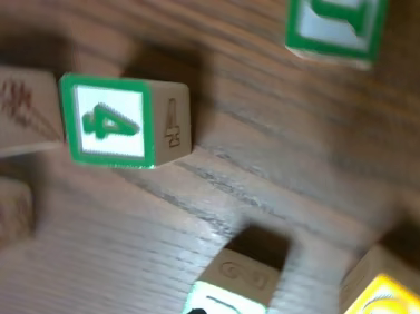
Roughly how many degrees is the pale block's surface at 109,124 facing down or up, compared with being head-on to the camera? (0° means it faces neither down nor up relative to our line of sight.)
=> down by 8 degrees
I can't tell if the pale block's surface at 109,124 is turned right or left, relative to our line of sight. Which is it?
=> left
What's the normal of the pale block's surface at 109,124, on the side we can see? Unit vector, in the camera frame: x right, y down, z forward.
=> (-0.35, 0.17, -0.92)
